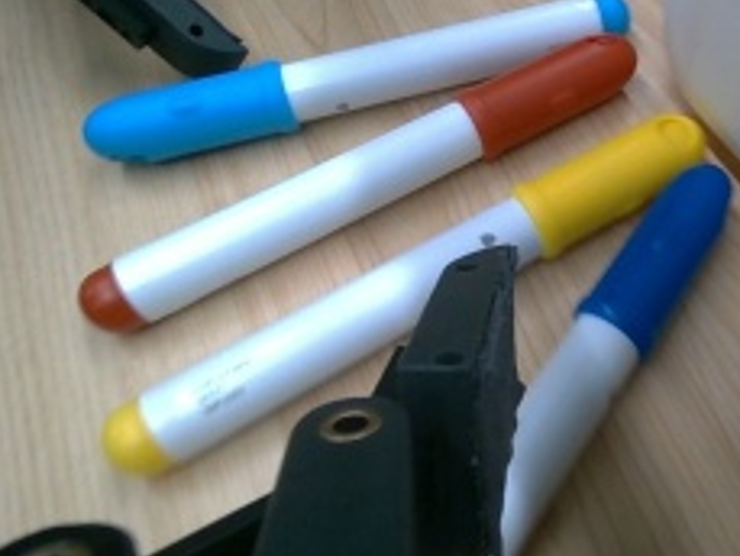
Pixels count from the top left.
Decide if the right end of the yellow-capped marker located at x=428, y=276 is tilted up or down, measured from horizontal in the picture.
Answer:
Up.
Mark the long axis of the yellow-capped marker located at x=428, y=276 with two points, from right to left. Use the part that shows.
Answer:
x=698, y=126 and x=108, y=455
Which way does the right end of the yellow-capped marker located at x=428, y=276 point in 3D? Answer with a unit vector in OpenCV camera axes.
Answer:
(0.87, -0.49, 0.03)
